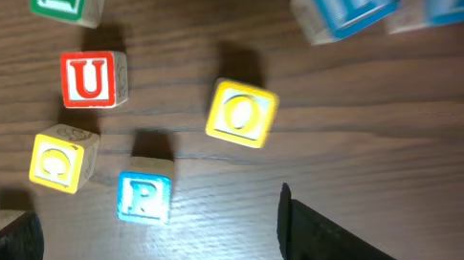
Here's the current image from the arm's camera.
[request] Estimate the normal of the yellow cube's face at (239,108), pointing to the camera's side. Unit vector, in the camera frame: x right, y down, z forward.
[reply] (0.09, 0.14, -0.99)
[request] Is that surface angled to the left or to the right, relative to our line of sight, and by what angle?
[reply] To the right by 7 deg
